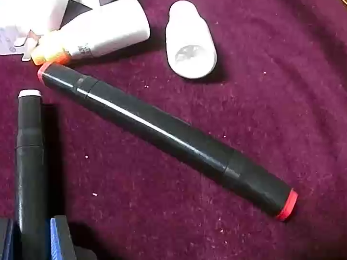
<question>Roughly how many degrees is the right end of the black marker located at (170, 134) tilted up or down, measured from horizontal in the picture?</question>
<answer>30° down</answer>
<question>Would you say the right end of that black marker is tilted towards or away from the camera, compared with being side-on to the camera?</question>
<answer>towards the camera</answer>
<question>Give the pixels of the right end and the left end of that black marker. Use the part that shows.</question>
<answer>(291, 211) and (39, 68)</answer>
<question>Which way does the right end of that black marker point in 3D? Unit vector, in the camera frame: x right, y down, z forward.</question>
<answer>(0.87, 0.46, -0.20)</answer>
